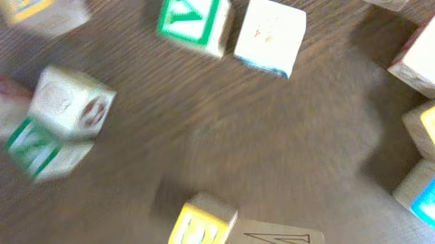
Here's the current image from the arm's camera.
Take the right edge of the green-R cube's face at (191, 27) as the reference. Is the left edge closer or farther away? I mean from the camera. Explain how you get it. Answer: Normal (right, down, forward): x=-0.26, y=0.03, z=-0.96
Result: Farther away.
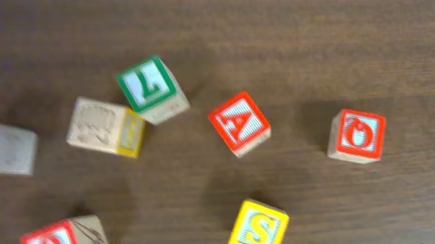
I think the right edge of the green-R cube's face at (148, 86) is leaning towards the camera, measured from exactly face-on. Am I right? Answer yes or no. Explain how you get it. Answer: Normal (right, down, forward): x=-0.14, y=-0.25, z=-0.96
Result: Yes.
